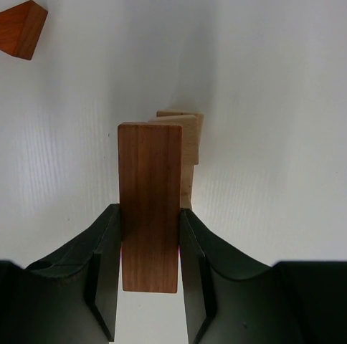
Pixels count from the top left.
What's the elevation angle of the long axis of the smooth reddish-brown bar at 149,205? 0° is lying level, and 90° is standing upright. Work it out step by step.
Ends: upper 150,123; lower 147,292
Axis, lower to upper (right, down, forward): x=0.04, y=-0.97, z=-0.24
Up: x=0.02, y=0.26, z=-0.97
Result: 1 degree
